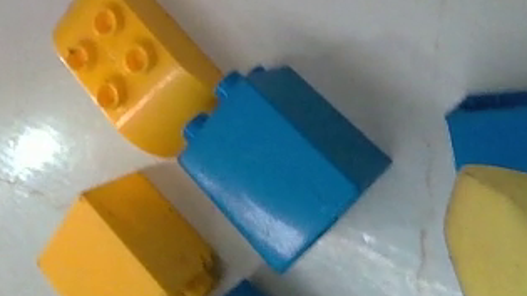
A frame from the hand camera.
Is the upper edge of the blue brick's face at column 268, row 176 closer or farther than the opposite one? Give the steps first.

Normal (right, down, forward): x=-0.40, y=0.20, z=-0.90
Result: Closer

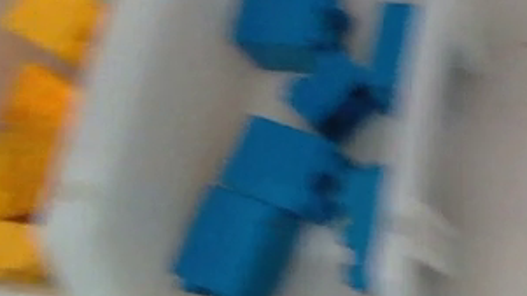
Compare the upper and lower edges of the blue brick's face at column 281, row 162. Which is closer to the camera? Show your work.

Normal (right, down, forward): x=-0.43, y=-0.30, z=-0.85
Result: Lower

